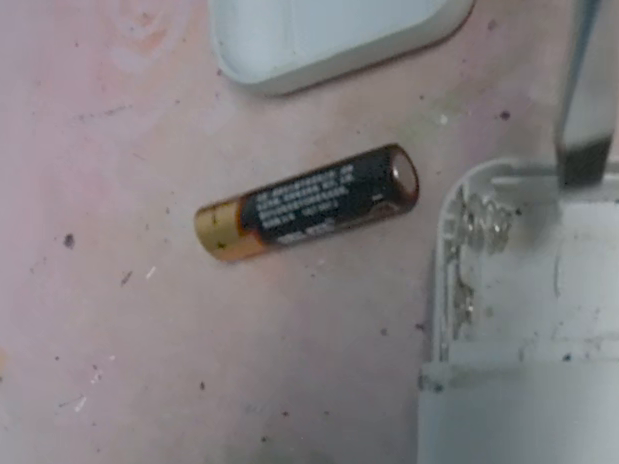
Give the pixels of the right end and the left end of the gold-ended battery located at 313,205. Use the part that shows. 417,173 and 199,241
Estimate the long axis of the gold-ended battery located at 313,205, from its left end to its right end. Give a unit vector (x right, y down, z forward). (0.78, -0.26, -0.57)
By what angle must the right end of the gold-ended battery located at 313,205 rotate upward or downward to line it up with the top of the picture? turn it 17 degrees downward
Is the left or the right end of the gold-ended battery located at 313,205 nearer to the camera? the right end
